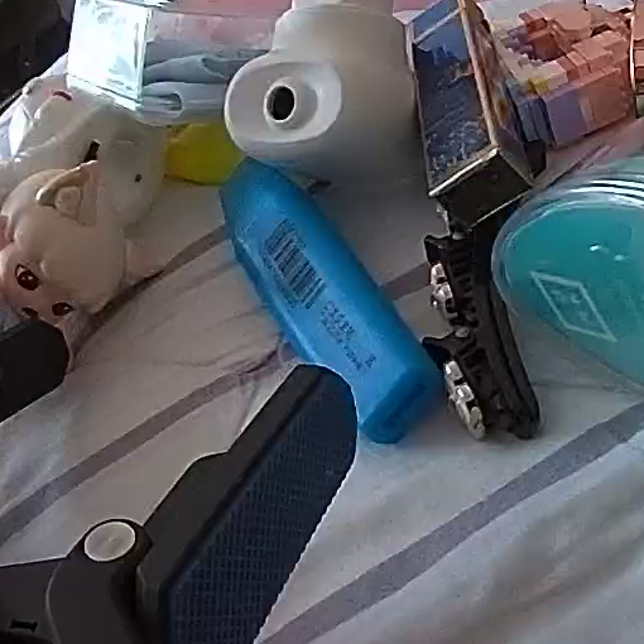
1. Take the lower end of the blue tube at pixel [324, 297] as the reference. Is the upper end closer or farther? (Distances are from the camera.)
Farther.
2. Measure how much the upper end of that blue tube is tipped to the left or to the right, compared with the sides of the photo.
Left by 35°.
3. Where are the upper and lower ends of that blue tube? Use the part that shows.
[237, 165] and [420, 422]
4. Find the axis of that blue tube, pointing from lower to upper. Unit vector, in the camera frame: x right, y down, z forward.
[-0.40, -0.56, 0.73]
